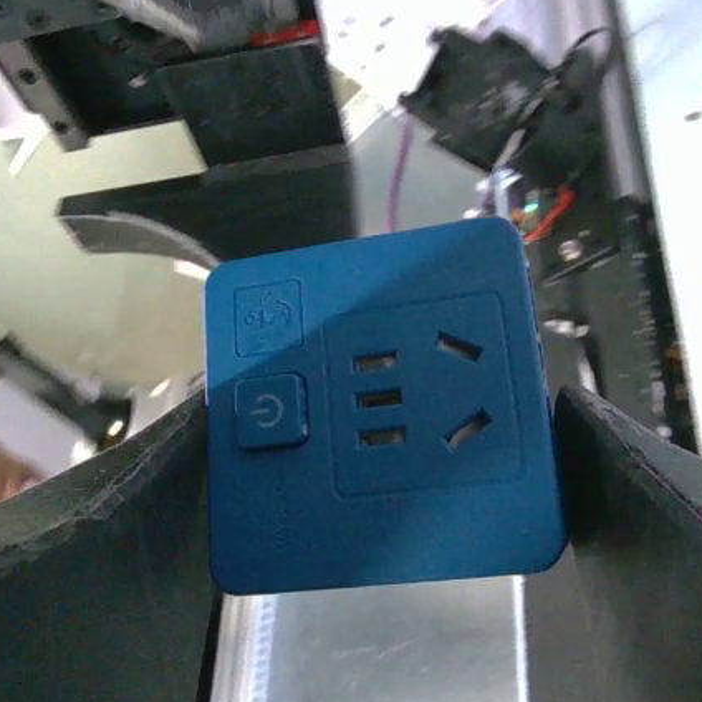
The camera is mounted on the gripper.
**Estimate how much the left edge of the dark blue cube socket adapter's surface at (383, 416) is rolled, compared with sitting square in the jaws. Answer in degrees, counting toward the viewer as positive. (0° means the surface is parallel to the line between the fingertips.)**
-7

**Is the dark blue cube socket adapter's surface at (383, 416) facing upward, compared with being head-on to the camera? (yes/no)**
yes

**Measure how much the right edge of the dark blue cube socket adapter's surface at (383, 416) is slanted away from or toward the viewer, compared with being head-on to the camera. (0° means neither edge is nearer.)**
9° toward the viewer

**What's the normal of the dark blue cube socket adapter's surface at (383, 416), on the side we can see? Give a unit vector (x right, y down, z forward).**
[-0.19, -0.28, -0.94]

